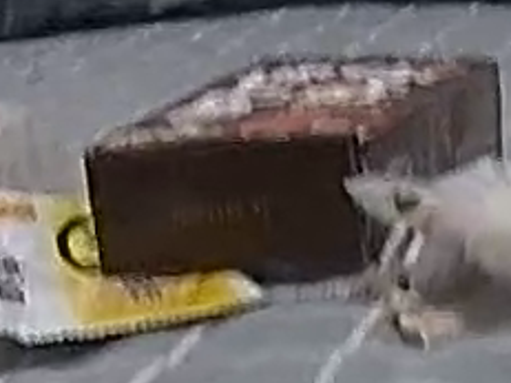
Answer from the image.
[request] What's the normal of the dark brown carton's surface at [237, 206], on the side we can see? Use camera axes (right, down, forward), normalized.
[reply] [-0.38, 0.24, -0.89]
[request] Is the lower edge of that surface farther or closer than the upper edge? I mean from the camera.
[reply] farther
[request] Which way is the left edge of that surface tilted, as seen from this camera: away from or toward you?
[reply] away from me
